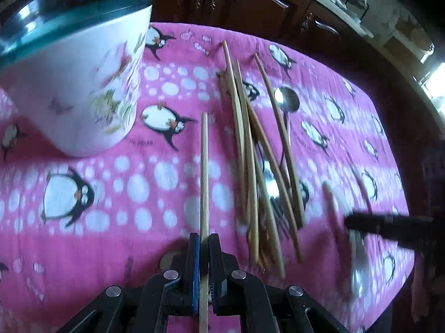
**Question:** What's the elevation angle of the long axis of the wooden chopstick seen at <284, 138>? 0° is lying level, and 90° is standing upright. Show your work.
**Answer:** Ends: upper <254, 53>; lower <300, 228>
Axis, lower to upper (right, down, forward): [-0.07, -0.92, 0.39]
Up: [0.28, -0.51, -0.81]
Result: 7°

